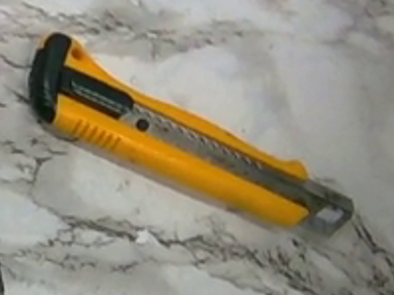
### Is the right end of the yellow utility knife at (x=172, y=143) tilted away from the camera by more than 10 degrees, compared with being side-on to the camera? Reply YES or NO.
YES

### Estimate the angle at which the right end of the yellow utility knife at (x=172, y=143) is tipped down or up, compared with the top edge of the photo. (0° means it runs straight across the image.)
25 degrees down

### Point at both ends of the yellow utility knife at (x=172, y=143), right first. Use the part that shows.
(x=345, y=224) and (x=25, y=73)

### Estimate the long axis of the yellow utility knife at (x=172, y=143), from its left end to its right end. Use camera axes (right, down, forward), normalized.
[0.82, 0.42, 0.39]

